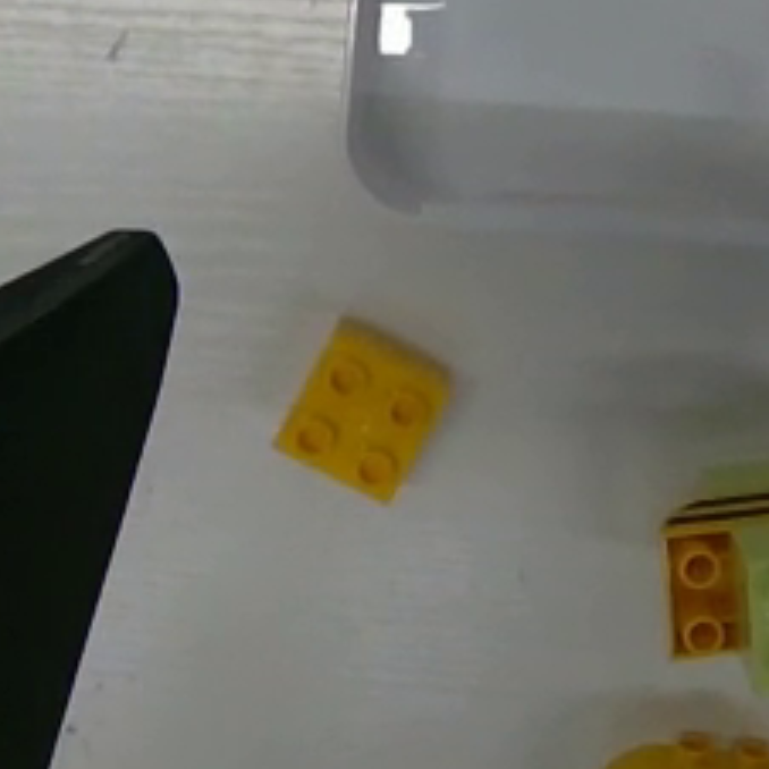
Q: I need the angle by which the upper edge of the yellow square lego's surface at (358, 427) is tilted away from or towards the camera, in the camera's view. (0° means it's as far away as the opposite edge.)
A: 12 degrees towards the camera
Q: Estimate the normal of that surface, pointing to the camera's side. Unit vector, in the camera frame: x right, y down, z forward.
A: [-0.06, 0.18, -0.98]
